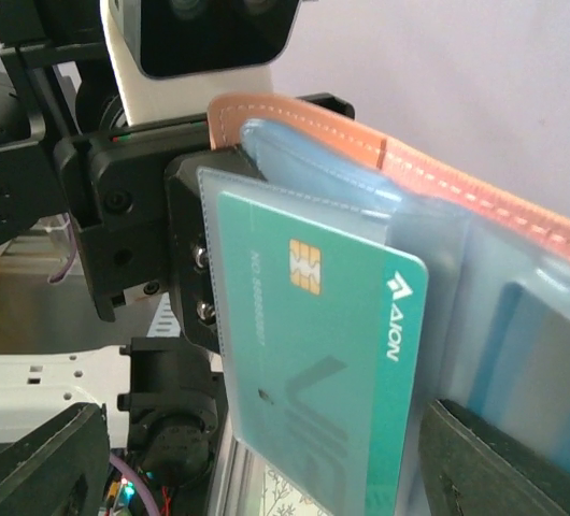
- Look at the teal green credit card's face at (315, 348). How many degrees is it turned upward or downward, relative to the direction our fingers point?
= 6° down
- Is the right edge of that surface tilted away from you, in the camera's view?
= No
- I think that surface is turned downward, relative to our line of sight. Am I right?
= Yes
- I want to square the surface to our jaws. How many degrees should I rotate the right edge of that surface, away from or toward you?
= Turn it 42° away from me
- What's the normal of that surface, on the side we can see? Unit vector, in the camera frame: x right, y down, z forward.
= (-0.65, 0.39, -0.66)
